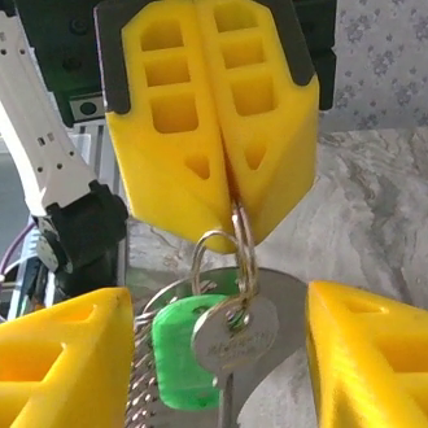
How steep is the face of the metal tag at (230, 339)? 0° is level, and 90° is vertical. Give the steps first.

Normal (right, down, forward): x=0.30, y=0.32, z=-0.90
Up: x=0.02, y=-0.68, z=-0.73
Result: 63 degrees

